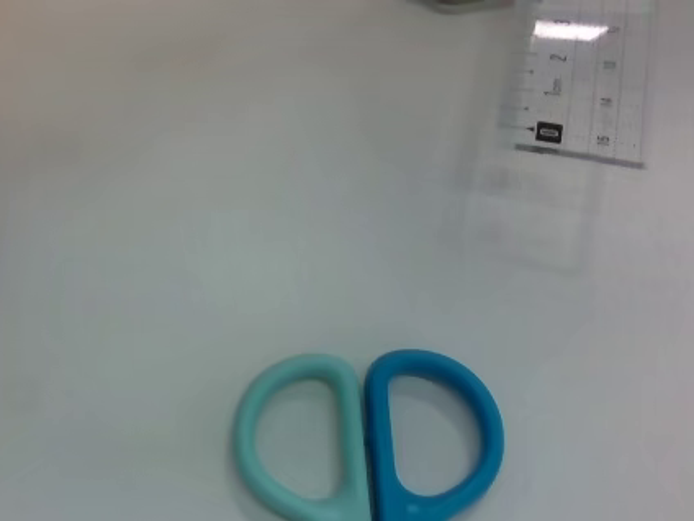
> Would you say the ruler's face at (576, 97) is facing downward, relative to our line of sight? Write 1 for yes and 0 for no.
0
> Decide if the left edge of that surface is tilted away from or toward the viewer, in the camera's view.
toward the viewer
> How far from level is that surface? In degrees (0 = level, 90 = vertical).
12°
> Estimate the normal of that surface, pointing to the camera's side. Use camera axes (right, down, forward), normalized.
x=0.16, y=-0.60, z=-0.79
